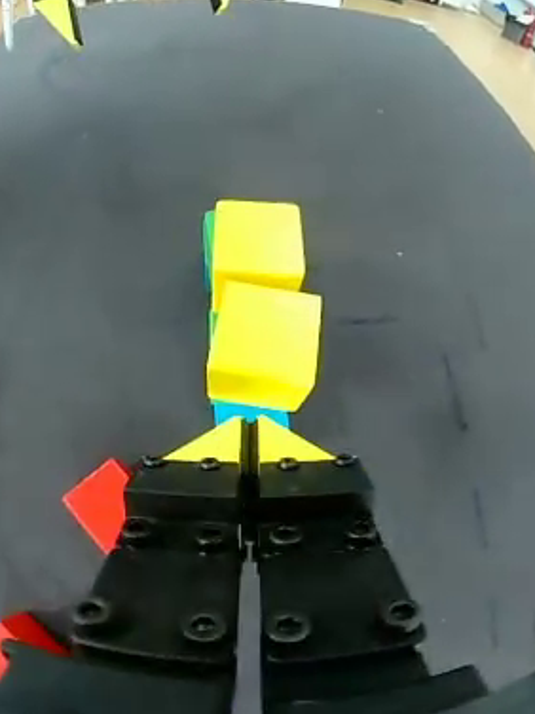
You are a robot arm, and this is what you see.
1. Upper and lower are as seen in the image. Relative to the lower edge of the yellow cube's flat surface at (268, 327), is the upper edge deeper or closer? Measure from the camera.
Deeper.
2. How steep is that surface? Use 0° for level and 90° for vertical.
2 degrees.
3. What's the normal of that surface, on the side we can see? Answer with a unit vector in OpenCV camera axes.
(0.08, -0.35, -0.93)
